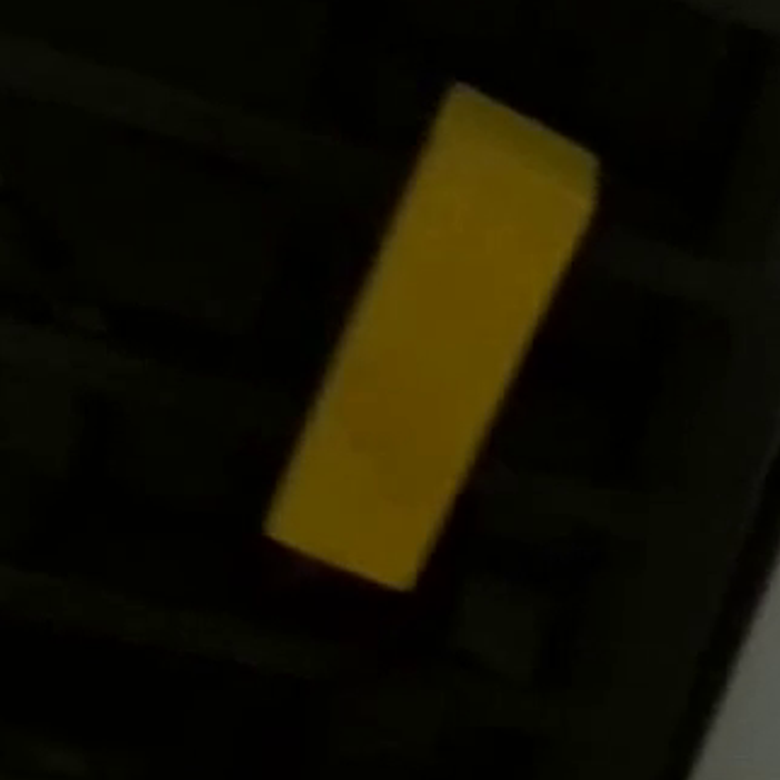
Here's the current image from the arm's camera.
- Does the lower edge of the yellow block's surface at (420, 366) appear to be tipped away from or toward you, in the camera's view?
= away
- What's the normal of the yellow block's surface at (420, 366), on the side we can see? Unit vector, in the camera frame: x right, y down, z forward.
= [-0.13, 0.45, -0.89]
